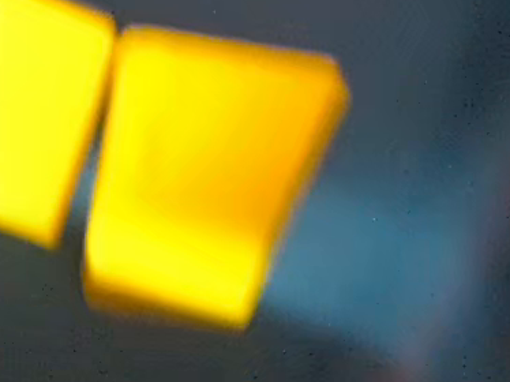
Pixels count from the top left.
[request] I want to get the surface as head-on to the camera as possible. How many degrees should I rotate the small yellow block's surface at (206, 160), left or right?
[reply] Turn it left by 3 deg
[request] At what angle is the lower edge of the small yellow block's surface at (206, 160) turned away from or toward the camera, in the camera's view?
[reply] Away by 9 deg
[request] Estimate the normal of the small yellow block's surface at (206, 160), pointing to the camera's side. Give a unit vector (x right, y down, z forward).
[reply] (0.11, 0.19, -0.98)
